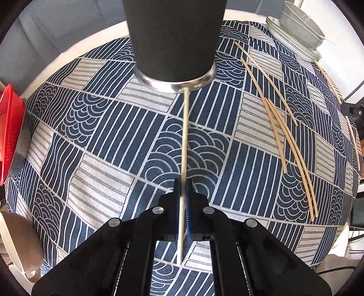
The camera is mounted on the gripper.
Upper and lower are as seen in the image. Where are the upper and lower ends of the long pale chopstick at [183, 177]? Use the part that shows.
[186, 87] and [179, 265]
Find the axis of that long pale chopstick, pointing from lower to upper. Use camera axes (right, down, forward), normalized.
(0.04, -0.96, 0.29)
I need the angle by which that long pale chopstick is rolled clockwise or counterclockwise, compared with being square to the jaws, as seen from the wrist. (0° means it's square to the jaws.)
CW by 3°
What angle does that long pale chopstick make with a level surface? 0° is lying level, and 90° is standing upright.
0°
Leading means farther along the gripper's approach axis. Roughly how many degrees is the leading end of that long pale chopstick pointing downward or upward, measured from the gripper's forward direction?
up by 58°
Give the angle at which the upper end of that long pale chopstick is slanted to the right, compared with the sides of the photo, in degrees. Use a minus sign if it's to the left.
2
